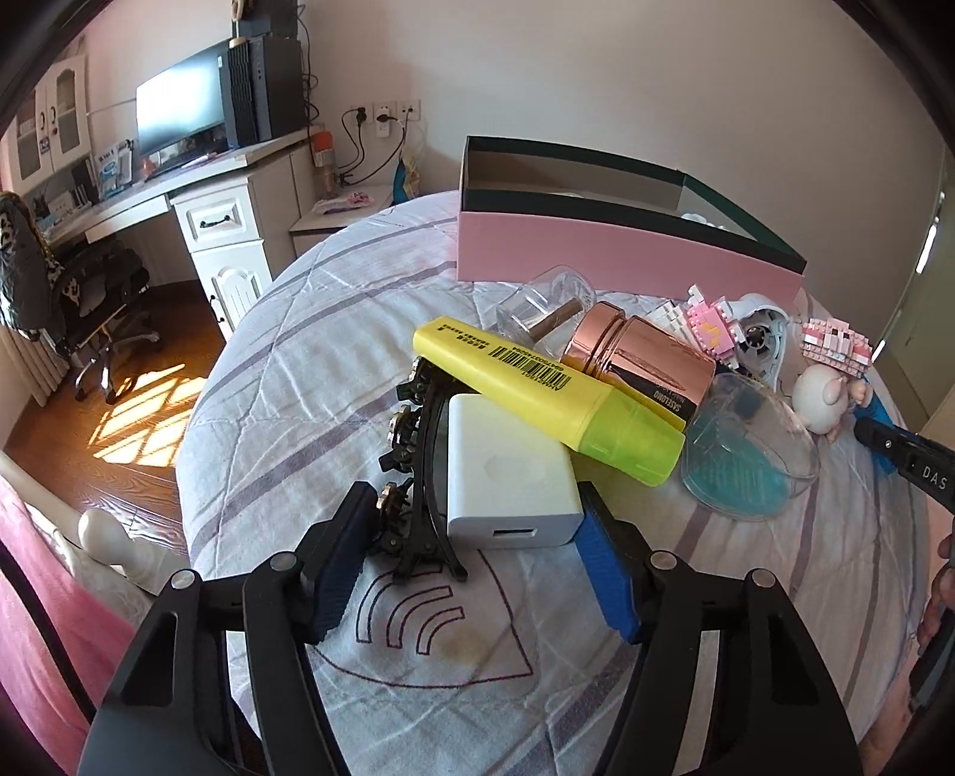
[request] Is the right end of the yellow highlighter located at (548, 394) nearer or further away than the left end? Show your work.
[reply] Ends: right (675, 465); left (418, 326)
Axis, left to right (right, down, forward): x=0.74, y=0.43, z=-0.52
Result: nearer
